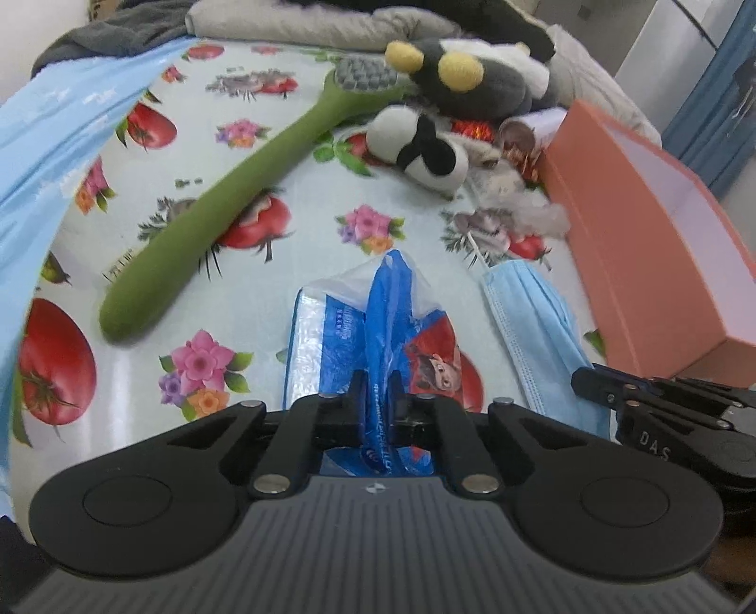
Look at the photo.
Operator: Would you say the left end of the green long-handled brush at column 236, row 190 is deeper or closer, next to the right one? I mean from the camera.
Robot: Closer
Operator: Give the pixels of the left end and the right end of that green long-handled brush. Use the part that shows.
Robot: column 108, row 341 and column 390, row 66
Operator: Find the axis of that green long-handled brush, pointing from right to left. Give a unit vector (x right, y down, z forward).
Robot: [-0.35, 0.75, -0.56]
